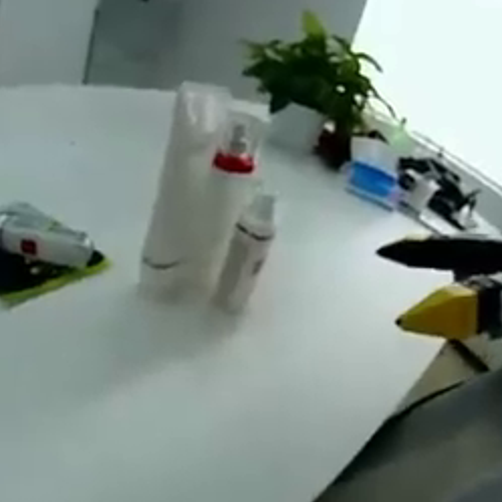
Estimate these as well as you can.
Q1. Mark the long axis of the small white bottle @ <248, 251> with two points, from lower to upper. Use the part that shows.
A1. <226, 310> and <268, 192>

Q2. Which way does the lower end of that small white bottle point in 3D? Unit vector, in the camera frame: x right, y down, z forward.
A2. [-0.33, 0.87, 0.38]

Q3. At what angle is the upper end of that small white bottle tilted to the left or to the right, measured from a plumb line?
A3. To the left by 1°

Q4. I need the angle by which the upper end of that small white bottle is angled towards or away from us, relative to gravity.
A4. Away from us by 3°

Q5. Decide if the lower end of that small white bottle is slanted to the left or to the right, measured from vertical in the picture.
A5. To the left

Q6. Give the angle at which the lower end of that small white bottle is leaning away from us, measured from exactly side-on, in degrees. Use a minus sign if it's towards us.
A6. 23

